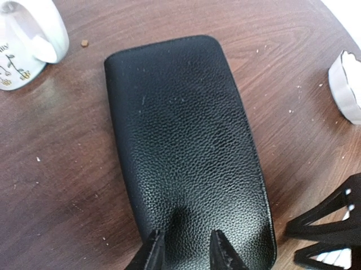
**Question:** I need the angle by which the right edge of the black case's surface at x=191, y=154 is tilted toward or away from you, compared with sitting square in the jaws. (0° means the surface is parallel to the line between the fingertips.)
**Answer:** 5 degrees away

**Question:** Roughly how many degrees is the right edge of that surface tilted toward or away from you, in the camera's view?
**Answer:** 6 degrees away

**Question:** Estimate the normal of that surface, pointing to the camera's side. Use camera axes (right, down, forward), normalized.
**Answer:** (0.05, -0.22, -0.97)

